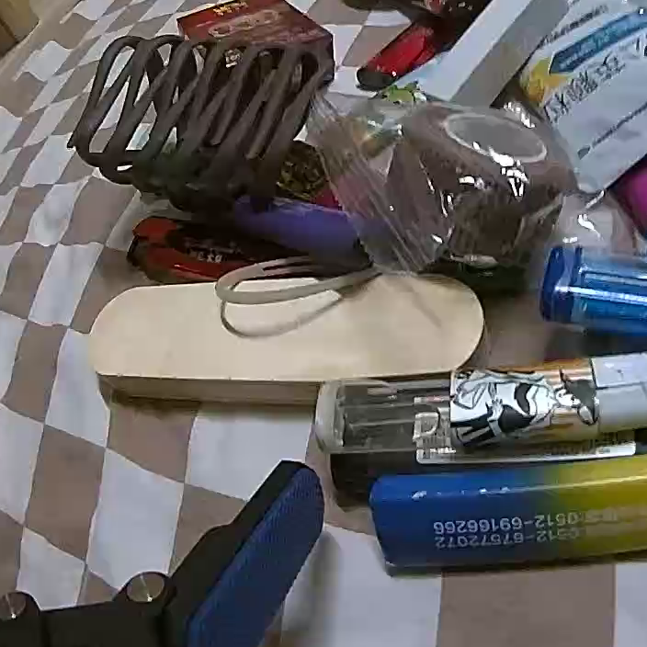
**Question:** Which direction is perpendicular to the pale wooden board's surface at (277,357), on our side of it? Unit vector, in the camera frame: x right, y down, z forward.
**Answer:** (-0.39, -0.48, -0.79)

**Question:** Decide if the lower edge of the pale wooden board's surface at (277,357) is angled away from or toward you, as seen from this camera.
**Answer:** Toward

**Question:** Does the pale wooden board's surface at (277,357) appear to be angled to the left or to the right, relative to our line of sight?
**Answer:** Left

